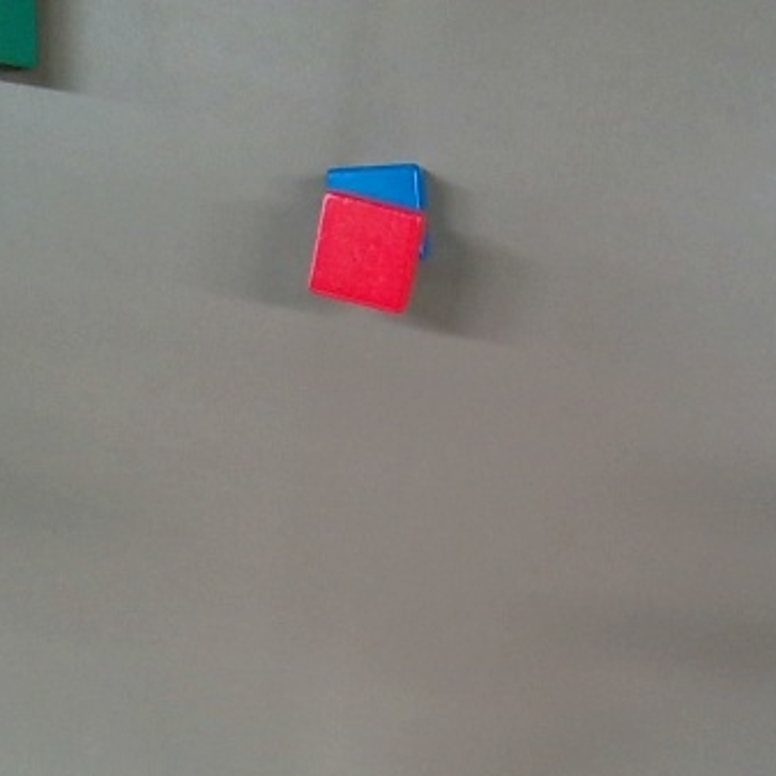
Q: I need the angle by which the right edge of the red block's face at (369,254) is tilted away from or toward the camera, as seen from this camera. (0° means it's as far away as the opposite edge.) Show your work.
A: Normal (right, down, forward): [-0.11, 0.20, -0.97]
Result: 8° toward
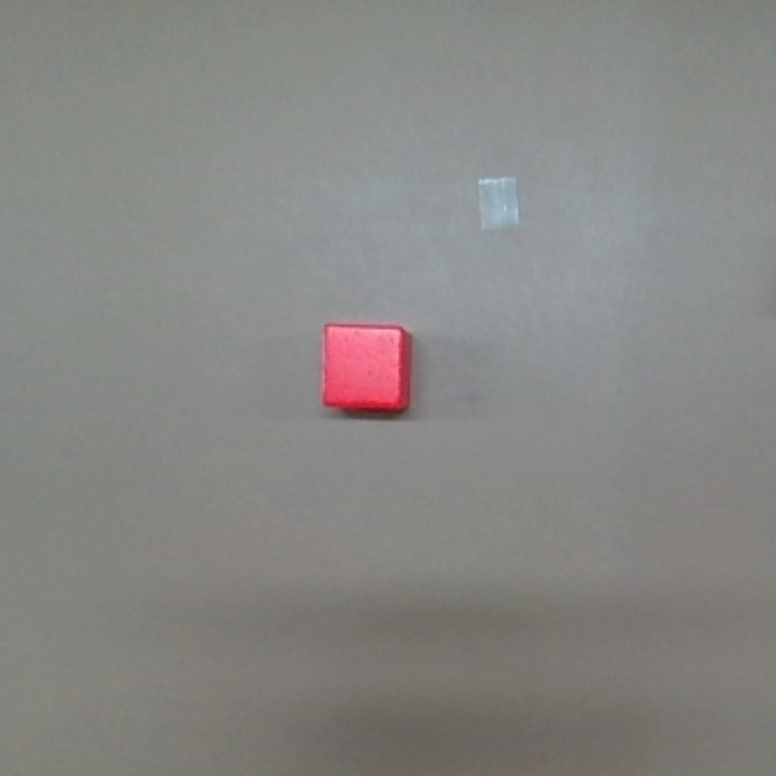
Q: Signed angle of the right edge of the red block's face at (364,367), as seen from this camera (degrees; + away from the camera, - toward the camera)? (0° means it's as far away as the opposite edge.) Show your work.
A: Normal (right, down, forward): [-0.12, 0.03, -0.99]
Result: -8
